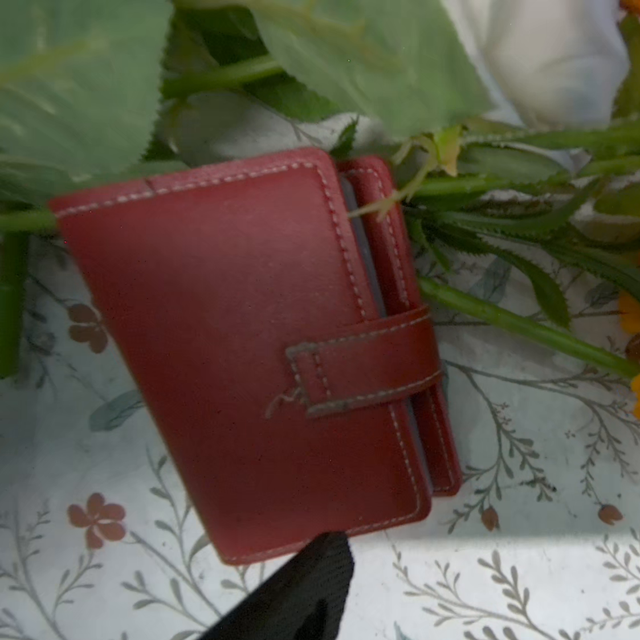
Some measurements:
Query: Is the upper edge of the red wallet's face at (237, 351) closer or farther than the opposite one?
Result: Closer
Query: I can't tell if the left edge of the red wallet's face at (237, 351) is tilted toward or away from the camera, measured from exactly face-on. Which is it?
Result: Away
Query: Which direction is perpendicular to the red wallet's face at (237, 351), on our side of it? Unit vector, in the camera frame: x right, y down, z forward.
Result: [-0.40, 0.23, -0.89]
